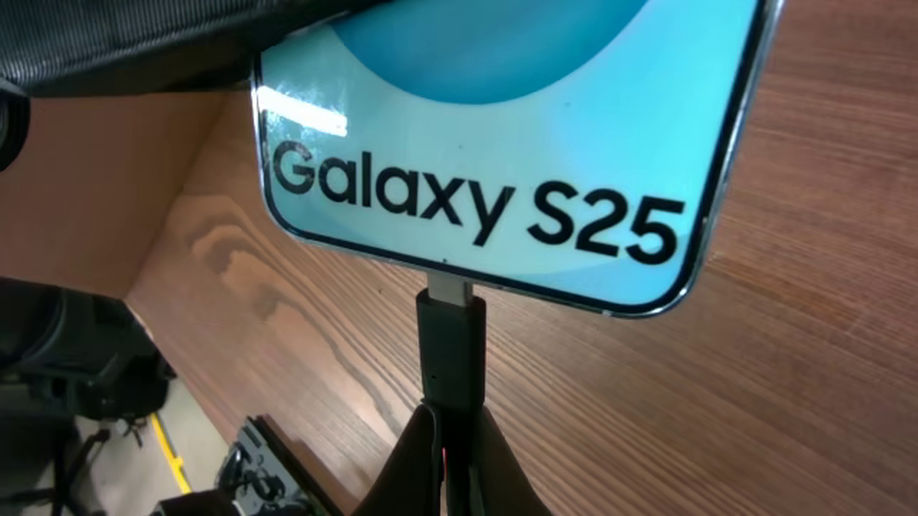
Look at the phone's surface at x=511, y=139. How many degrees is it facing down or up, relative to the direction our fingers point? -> Up by 7°
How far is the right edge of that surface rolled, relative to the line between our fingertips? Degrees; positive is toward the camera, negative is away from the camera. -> 22
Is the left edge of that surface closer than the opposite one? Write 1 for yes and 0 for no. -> 0
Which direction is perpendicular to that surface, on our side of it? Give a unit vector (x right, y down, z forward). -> x=-0.37, y=0.28, z=-0.89
